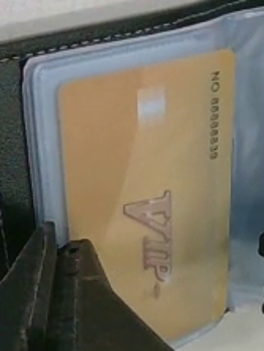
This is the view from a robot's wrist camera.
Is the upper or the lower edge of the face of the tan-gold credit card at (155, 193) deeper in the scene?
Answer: The lower edge.
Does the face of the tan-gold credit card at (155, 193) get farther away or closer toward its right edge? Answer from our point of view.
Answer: Farther away.
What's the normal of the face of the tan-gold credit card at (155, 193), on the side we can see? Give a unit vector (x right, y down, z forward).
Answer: [0.58, 0.28, -0.77]
